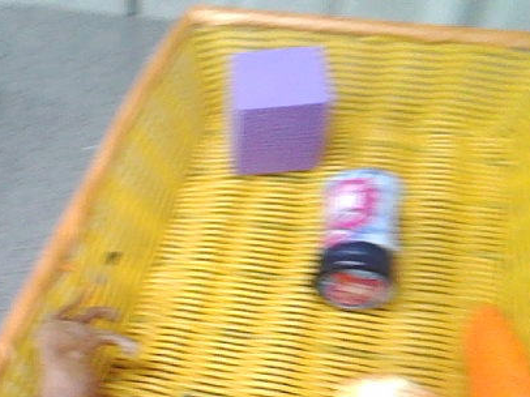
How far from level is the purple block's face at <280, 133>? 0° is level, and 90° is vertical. 84°
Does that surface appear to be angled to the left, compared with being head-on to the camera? no
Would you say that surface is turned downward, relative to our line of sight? yes
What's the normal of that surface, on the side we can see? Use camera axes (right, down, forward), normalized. x=0.15, y=0.76, z=-0.63
